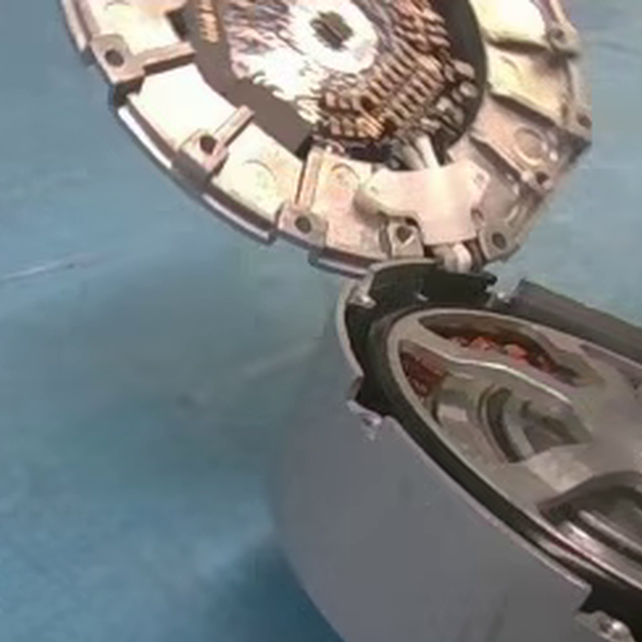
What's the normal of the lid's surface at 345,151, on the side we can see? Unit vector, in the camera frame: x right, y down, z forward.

(0.40, -0.46, -0.79)

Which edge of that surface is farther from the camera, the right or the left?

Right

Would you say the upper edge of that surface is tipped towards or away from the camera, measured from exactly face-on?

Away

